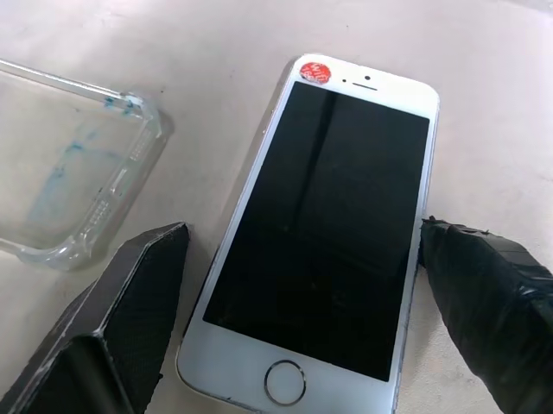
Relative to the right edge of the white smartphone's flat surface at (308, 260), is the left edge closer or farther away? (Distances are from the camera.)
Closer.

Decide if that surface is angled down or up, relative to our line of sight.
Up.

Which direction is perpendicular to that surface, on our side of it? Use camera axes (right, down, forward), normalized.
(0.08, -0.42, -0.90)

